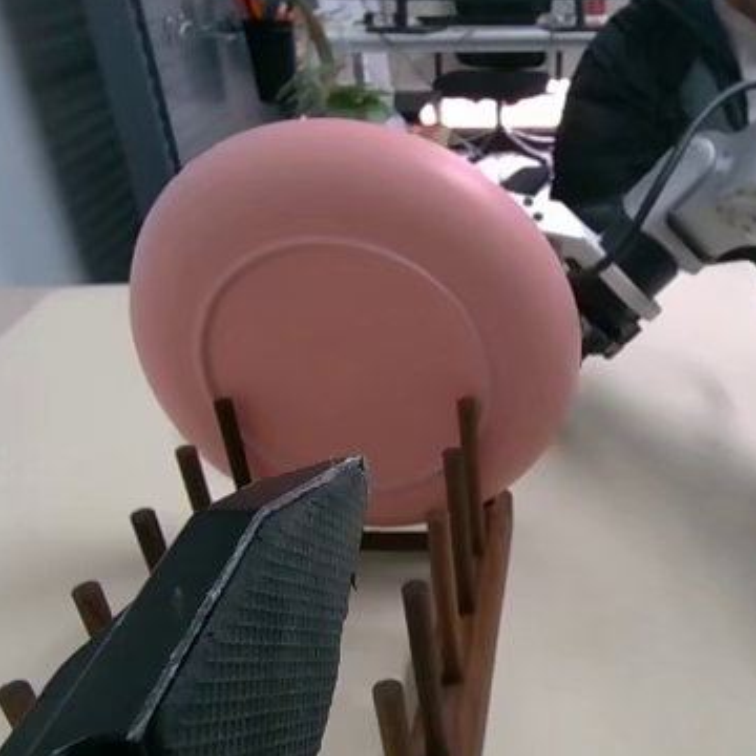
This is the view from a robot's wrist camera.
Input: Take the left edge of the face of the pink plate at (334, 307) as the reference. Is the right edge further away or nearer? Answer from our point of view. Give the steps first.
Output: Normal (right, down, forward): x=-0.20, y=0.49, z=-0.85
Result: nearer
